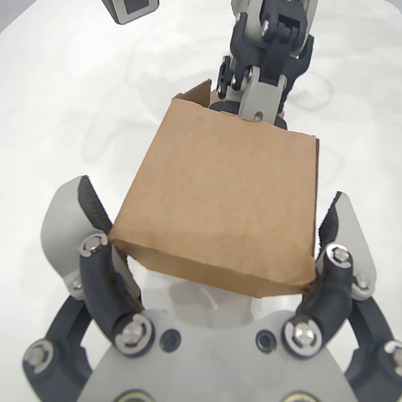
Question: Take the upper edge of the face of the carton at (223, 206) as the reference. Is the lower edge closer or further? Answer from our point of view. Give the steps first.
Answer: Normal (right, down, forward): (0.05, -0.42, -0.91)
Result: Closer.

